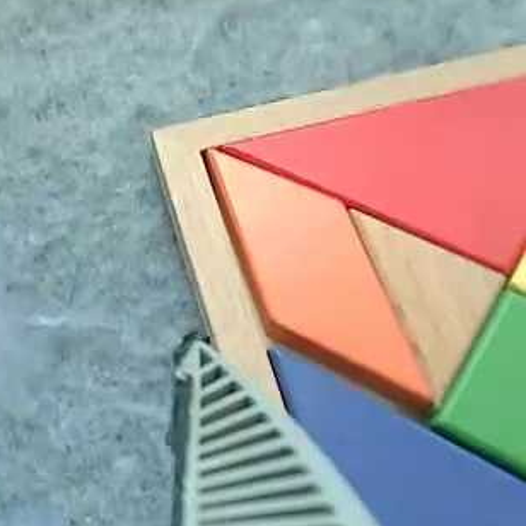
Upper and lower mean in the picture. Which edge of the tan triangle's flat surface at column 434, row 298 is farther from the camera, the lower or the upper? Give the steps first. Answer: Normal (right, down, forward): [0.12, -0.44, -0.89]
Result: Upper.
